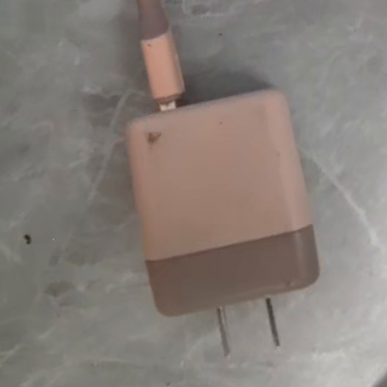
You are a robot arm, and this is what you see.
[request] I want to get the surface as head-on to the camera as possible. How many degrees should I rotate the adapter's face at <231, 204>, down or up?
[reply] Turn it up by 9°
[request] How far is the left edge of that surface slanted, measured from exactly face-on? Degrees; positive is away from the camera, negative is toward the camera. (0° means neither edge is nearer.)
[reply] 5
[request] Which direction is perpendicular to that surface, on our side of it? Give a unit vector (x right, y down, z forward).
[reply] (-0.14, 0.14, -0.98)
